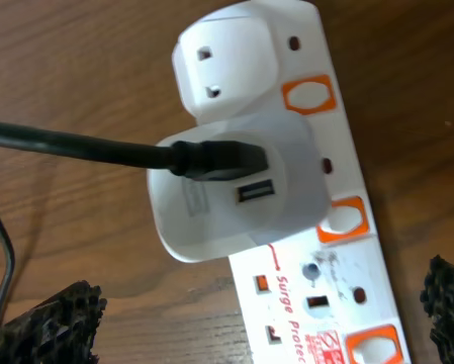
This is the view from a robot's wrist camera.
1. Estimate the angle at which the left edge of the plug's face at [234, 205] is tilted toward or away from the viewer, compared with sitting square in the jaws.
16 degrees away from the viewer
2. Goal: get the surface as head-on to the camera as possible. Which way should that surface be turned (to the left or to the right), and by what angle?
Turn it 19 degrees to the right
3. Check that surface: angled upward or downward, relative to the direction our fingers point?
Upward
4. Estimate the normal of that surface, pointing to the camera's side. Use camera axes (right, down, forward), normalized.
x=-0.34, y=0.02, z=-0.94
